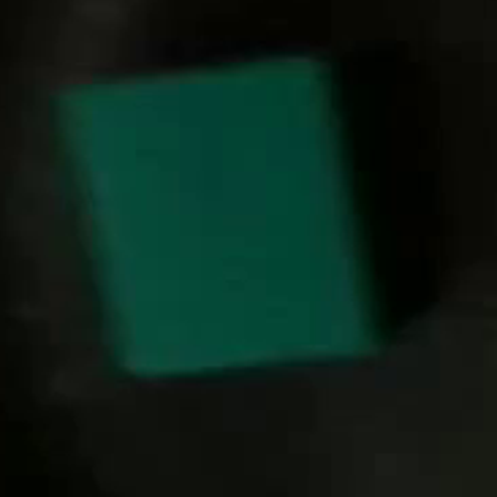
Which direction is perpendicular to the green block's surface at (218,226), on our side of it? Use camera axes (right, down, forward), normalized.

x=-0.21, y=0.10, z=-0.97

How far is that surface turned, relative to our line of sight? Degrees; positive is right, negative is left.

-13

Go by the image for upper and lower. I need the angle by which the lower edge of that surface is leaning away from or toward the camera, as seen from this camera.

6° away.

